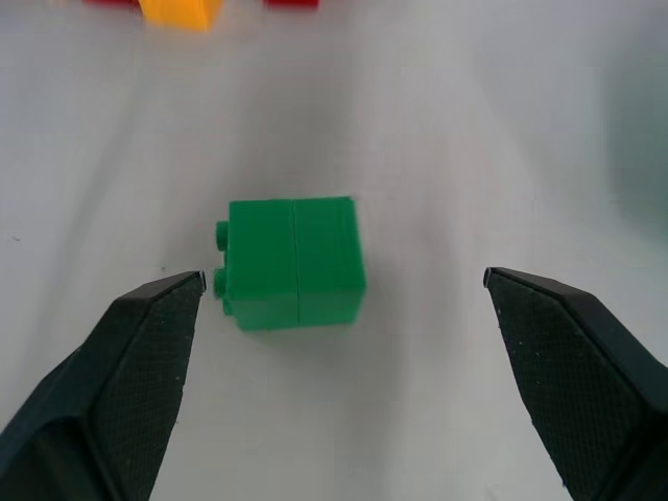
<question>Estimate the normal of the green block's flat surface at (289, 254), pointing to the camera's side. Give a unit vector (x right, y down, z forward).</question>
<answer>[0.09, -0.40, -0.91]</answer>
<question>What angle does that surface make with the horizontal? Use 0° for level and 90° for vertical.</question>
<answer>3°</answer>
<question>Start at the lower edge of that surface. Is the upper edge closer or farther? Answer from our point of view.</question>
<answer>farther</answer>
